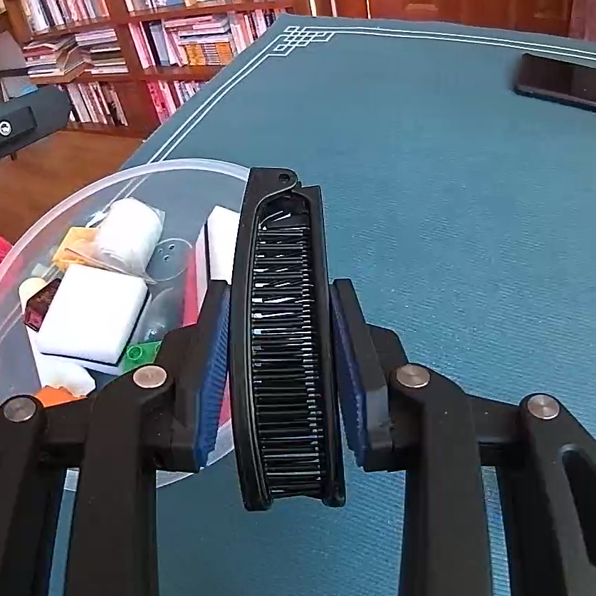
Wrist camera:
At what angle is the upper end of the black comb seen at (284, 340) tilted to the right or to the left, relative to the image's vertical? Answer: to the left by 2 degrees
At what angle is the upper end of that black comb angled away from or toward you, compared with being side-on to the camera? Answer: away from me by 23 degrees
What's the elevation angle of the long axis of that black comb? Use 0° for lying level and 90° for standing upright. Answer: 10 degrees
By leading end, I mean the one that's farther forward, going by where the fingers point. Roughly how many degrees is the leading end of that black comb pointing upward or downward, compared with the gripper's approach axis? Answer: upward by 35 degrees
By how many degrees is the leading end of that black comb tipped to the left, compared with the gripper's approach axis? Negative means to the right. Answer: 2
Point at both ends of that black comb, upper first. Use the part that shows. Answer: (278, 168) and (289, 509)
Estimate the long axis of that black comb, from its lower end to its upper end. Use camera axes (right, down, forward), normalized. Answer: x=-0.05, y=-0.91, z=0.42
